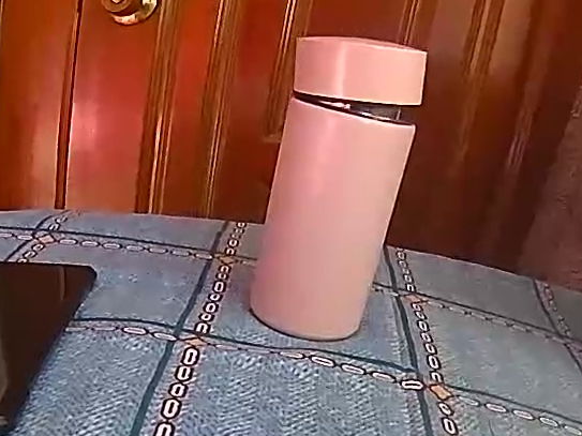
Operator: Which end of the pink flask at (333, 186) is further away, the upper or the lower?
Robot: Lower.
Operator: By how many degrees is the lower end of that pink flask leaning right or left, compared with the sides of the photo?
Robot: Left by 14 degrees.
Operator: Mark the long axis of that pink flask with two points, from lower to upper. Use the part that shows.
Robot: (296, 338) and (370, 36)
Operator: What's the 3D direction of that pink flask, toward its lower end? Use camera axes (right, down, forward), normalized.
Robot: [-0.20, 0.94, 0.29]
